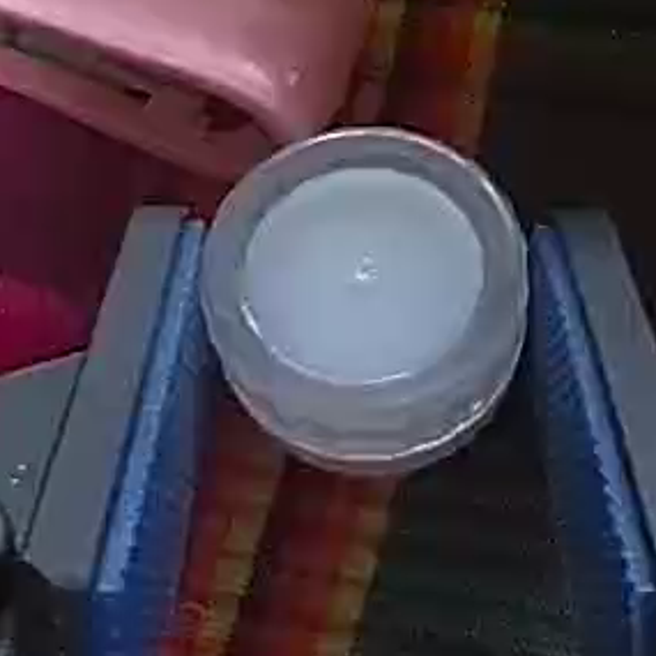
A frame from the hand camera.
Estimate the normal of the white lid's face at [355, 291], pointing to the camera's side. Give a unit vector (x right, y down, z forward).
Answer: [-0.13, -0.30, -0.94]
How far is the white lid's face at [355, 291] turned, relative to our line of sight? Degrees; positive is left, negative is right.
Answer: 7
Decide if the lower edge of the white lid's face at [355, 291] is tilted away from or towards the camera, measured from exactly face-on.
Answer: Towards.
